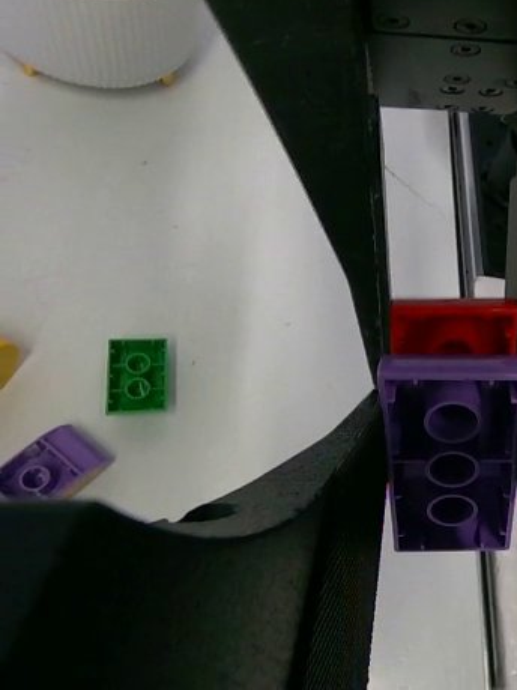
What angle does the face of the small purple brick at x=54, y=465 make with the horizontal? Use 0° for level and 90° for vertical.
3°.
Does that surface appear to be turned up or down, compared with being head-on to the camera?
Up.
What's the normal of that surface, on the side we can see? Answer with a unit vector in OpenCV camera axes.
(0.14, -0.37, -0.92)
